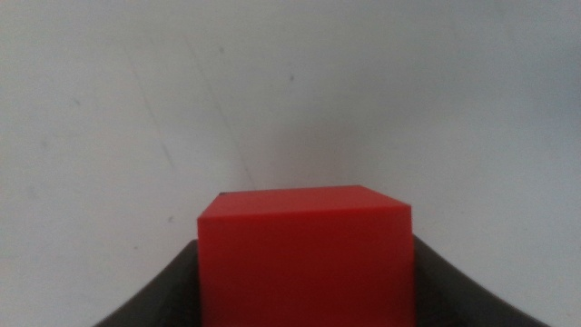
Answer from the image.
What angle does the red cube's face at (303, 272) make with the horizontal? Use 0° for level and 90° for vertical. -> 2 degrees
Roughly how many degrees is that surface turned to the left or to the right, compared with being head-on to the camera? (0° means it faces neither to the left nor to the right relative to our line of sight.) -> right by 6 degrees
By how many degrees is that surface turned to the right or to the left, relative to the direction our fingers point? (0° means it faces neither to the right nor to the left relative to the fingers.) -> right by 5 degrees
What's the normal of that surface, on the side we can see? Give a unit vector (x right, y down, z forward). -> [0.07, -0.01, -1.00]
